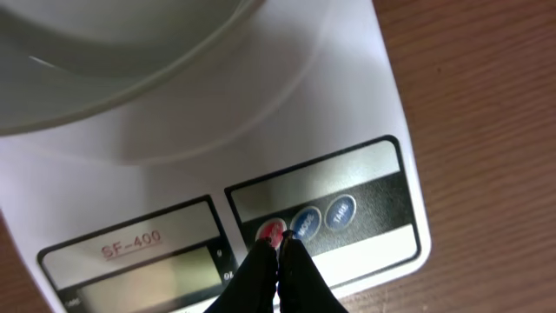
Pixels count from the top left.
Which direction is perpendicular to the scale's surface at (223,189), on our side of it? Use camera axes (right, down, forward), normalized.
x=0.08, y=0.18, z=-0.98
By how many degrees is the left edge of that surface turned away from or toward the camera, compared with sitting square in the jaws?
toward the camera by 5 degrees
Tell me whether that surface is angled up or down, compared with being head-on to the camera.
down
